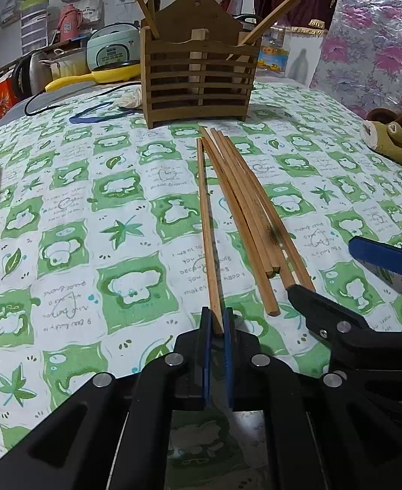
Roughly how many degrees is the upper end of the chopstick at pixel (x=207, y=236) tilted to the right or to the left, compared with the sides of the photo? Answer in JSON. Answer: {"direction": "left", "degrees": 6}
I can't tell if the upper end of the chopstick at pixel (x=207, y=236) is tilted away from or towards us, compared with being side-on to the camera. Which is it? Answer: Away.
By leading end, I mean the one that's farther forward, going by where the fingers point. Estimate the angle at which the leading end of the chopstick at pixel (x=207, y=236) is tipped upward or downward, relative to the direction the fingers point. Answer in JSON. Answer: {"direction": "up", "degrees": 42}
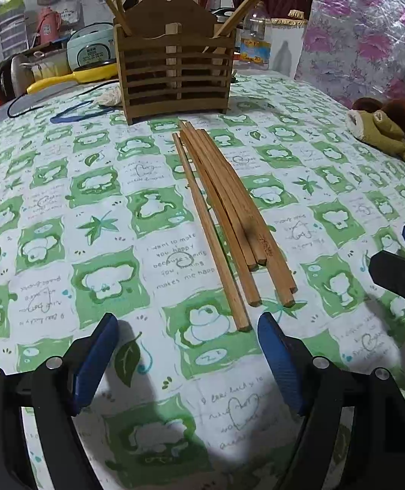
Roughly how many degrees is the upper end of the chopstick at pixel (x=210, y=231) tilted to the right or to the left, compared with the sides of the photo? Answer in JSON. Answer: {"direction": "left", "degrees": 20}
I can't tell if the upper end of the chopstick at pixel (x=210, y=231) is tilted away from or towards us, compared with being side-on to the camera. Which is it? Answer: Away.
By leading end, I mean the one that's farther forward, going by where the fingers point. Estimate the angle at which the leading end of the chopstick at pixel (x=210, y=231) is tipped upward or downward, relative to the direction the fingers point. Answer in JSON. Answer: {"direction": "up", "degrees": 41}
